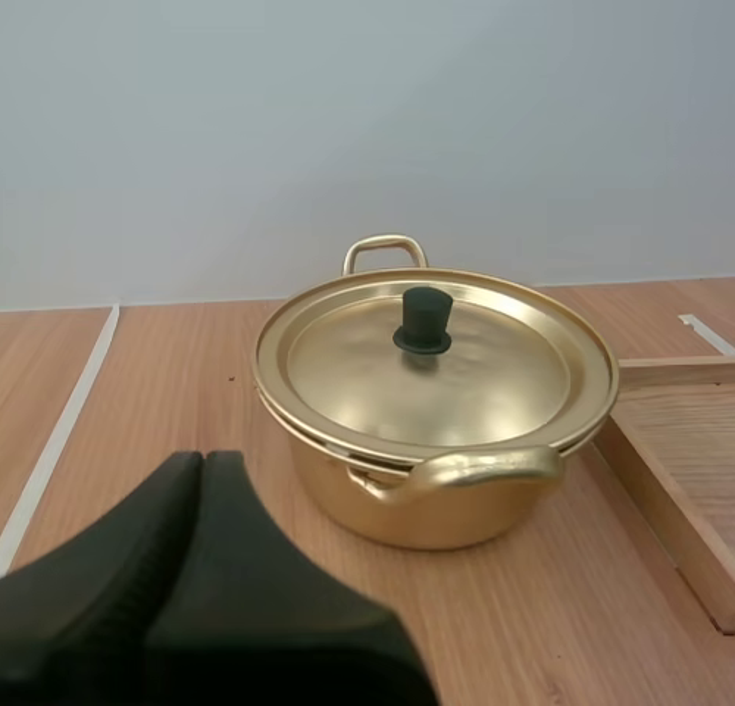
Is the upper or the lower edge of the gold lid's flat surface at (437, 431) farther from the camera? upper
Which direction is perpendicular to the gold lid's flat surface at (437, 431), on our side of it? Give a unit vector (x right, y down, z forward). [0.01, -0.84, -0.55]
